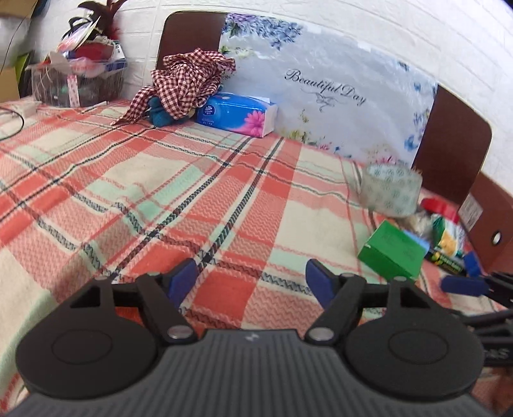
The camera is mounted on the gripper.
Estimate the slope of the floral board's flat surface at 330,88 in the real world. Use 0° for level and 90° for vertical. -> 87 degrees
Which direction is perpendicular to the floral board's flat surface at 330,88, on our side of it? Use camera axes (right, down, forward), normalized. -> (-0.22, 0.46, -0.86)
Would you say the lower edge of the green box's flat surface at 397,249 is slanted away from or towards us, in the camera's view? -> towards
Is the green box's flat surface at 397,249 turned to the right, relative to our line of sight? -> yes
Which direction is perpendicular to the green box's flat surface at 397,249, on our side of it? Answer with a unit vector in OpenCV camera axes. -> (0.20, -0.79, -0.58)
